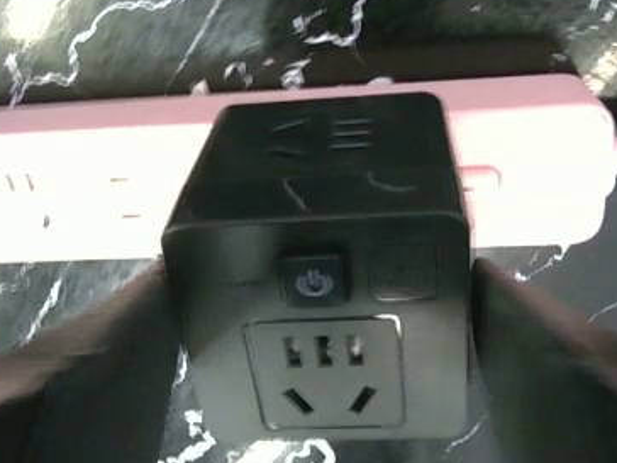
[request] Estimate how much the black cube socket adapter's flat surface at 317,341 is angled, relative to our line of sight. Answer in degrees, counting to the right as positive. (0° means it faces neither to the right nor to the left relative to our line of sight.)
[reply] -8
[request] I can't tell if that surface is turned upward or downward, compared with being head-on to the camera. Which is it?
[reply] Down
